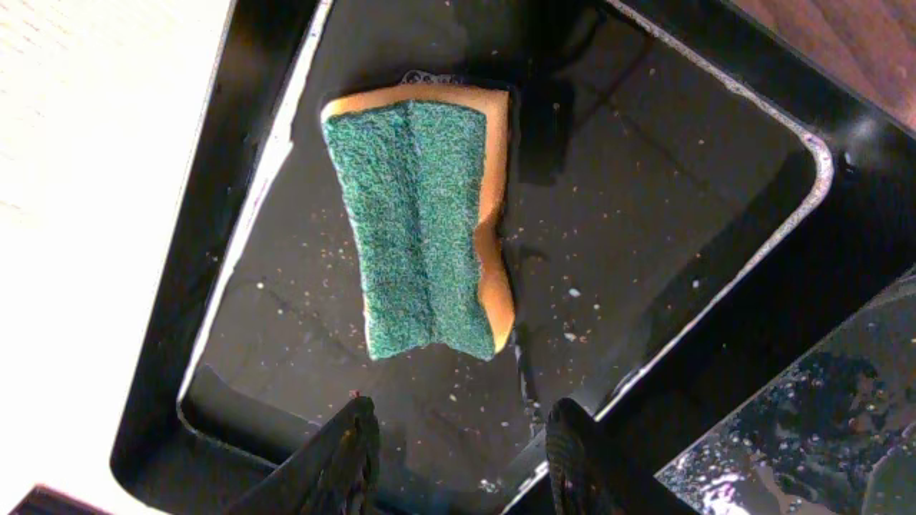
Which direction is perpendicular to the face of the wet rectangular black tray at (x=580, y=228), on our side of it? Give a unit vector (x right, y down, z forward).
x=-0.09, y=0.46, z=-0.88
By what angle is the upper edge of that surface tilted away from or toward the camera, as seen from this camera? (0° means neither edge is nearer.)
24° toward
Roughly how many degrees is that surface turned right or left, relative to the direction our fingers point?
4° left
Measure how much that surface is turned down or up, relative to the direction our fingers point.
2° down
